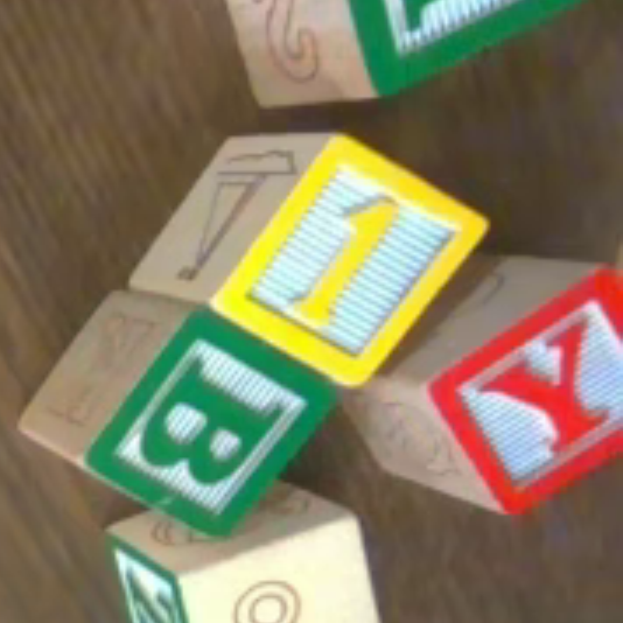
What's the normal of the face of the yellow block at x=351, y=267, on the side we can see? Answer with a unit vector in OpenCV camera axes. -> x=0.51, y=0.14, z=-0.85
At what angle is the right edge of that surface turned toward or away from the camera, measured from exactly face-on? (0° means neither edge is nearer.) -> 32° away
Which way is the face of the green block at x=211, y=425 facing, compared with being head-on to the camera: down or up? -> Down
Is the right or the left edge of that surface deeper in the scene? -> Right
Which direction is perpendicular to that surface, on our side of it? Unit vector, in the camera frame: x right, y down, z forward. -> x=0.49, y=0.13, z=-0.86
